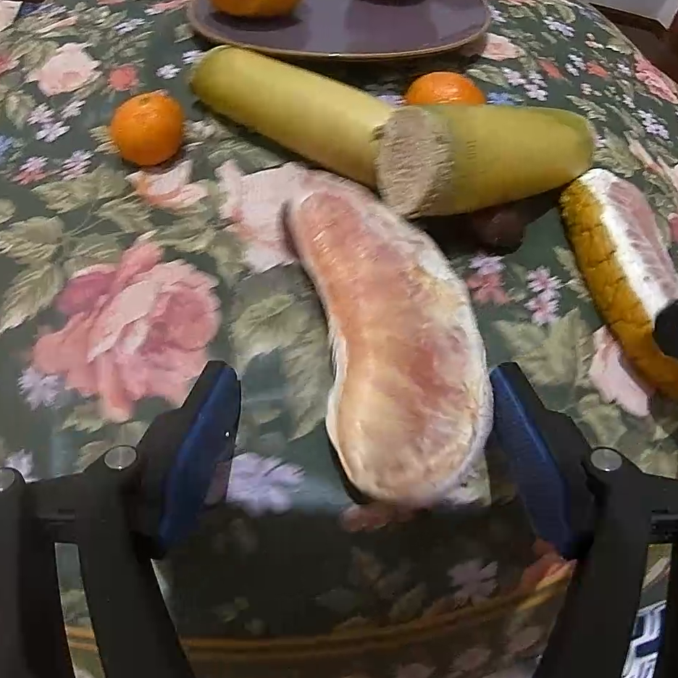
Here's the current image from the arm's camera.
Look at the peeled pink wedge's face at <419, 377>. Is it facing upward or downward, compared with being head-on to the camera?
up
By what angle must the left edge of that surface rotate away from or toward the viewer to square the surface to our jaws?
turn it away from the viewer by 2 deg
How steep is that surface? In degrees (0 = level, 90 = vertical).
9 deg
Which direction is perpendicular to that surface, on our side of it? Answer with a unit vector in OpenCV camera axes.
[0.01, -0.54, -0.84]
